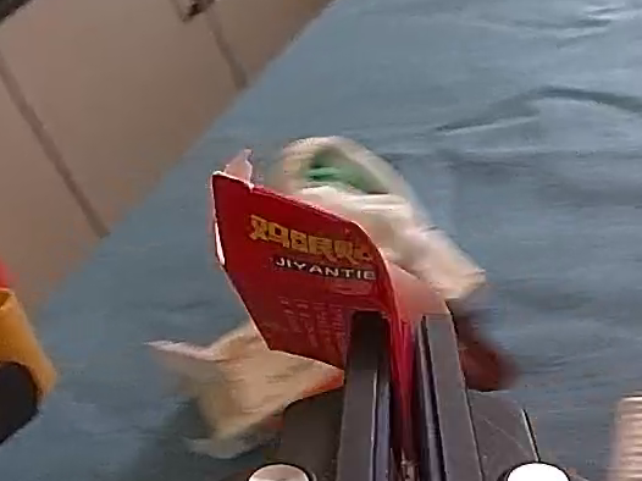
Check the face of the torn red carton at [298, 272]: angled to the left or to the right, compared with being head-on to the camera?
To the left
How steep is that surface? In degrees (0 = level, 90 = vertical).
82°
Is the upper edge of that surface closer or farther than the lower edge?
Closer
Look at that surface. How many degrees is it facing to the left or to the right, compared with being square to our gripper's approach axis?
32° to the left
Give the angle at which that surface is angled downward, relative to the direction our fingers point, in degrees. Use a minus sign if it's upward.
19
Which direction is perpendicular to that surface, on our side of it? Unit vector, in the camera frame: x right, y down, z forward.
[-0.57, 0.56, -0.60]
